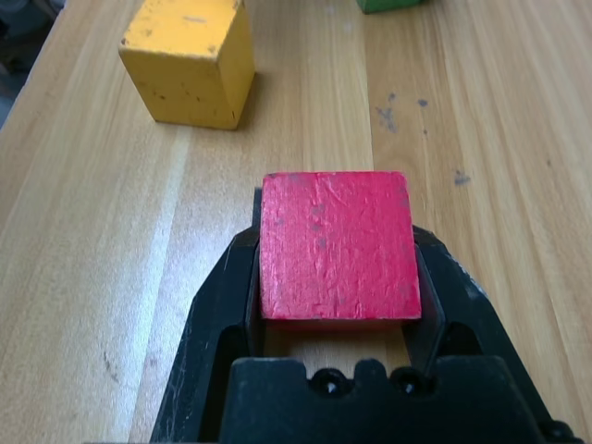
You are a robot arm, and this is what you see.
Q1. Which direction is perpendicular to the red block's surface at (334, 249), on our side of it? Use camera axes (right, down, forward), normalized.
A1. x=-0.05, y=-0.33, z=-0.94

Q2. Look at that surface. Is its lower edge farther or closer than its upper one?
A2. closer

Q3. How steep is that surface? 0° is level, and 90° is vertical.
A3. 8°

